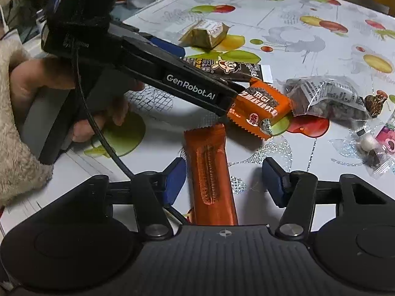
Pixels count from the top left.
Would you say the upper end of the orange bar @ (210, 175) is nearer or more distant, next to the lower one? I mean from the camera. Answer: More distant
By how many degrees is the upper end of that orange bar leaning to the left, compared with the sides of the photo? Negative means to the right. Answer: 5
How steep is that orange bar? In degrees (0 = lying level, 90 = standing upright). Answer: 7 degrees
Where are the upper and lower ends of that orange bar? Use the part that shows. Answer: (205, 124) and (215, 227)
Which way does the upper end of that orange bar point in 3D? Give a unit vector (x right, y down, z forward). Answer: x=-0.05, y=-0.85, z=0.52
